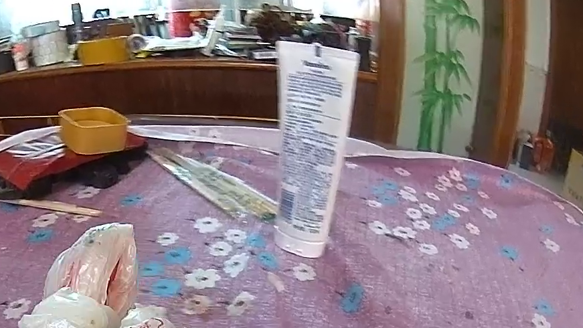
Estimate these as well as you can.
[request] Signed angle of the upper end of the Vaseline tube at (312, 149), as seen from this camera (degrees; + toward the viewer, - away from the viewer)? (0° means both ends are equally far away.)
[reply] 13
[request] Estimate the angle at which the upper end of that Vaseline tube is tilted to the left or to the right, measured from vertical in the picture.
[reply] right by 6°
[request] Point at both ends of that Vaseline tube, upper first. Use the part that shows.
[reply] (318, 42) and (297, 256)
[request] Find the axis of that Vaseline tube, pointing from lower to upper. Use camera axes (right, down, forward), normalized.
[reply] (0.12, -0.96, -0.26)
